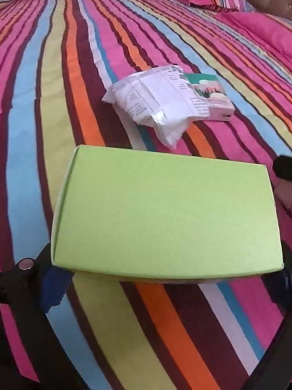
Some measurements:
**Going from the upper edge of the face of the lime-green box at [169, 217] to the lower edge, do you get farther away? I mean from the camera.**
No.

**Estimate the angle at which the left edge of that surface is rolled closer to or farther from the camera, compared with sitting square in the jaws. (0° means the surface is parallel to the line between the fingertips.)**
7 deg closer.

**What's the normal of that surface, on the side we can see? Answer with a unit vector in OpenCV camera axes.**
x=0.06, y=-0.38, z=-0.92

